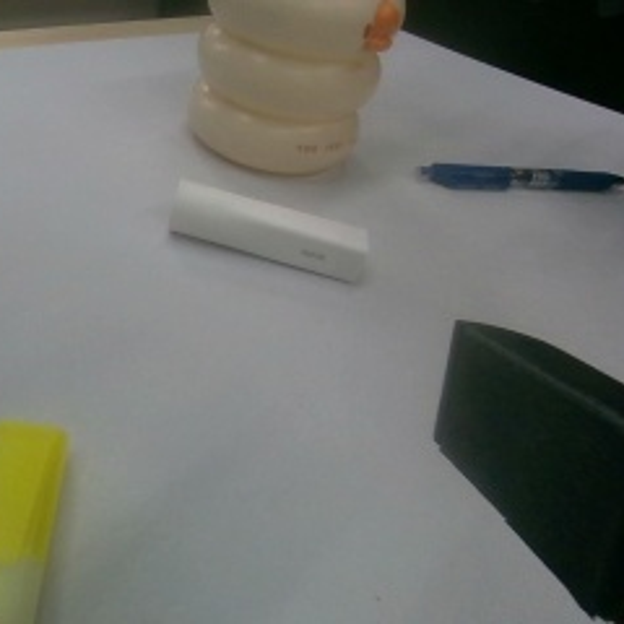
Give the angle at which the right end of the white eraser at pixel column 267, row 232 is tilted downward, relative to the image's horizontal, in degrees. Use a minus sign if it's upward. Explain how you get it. Ends: right column 366, row 261; left column 174, row 204
Result: 16
